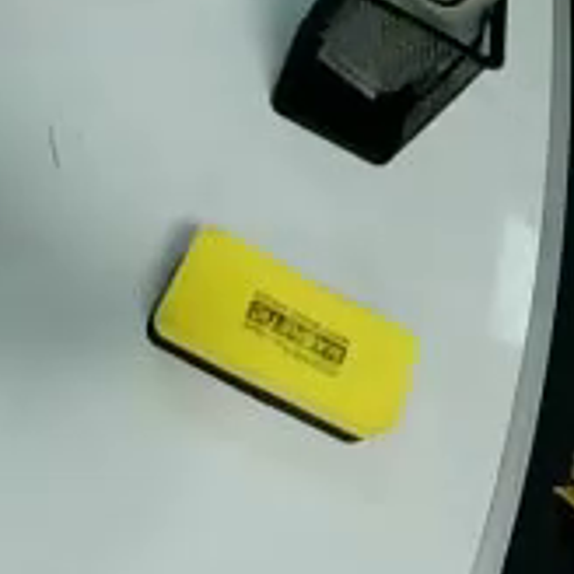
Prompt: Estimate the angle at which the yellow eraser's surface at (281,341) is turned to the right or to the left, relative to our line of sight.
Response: Right by 22°.

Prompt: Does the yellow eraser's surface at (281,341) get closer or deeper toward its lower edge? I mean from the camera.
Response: Closer.

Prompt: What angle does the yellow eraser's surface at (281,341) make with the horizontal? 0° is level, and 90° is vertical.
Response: 4°.

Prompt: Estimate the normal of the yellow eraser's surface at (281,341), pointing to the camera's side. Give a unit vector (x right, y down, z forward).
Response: [0.36, -0.28, -0.89]

